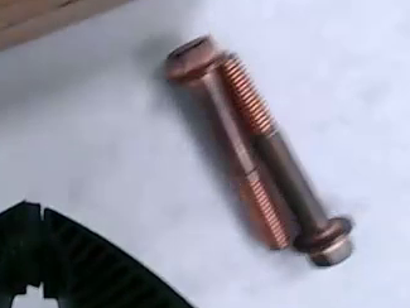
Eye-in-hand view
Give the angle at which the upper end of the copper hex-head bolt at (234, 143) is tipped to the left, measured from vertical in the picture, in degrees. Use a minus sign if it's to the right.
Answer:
24
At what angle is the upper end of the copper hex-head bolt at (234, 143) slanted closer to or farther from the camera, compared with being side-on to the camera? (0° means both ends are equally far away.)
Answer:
closer to the camera by 14°
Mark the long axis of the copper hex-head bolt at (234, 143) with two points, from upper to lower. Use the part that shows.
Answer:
(189, 42) and (281, 248)
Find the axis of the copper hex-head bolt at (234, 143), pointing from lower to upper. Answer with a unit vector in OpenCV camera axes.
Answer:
x=-0.39, y=-0.89, z=-0.24
